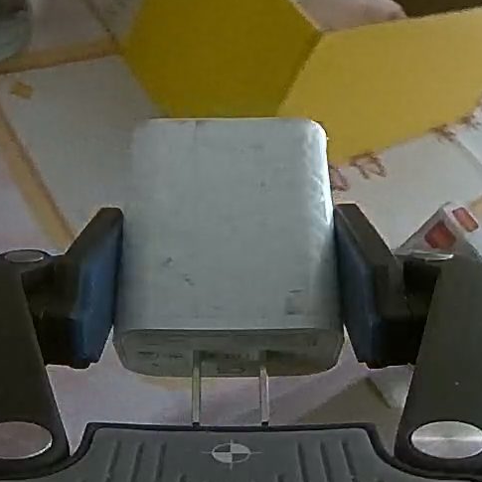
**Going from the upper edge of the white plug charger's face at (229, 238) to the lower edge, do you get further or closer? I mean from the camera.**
Closer.

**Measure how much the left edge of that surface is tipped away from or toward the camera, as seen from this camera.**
5° away from the camera.

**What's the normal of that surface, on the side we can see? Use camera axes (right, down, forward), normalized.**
[-0.06, -0.50, -0.87]

